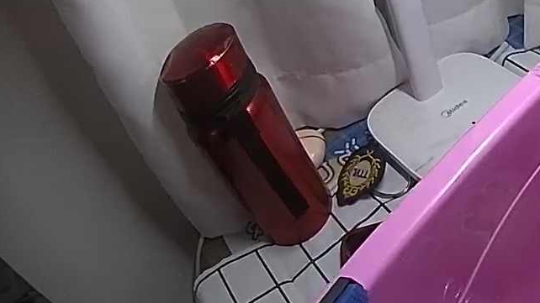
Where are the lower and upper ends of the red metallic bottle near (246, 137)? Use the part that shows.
(312, 236) and (189, 34)

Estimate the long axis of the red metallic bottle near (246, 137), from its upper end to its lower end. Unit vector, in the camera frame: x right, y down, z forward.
[0.47, 0.71, 0.53]

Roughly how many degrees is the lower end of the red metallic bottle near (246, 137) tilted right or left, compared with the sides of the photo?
Right by 31°.

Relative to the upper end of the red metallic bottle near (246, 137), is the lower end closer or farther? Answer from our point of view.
Farther.

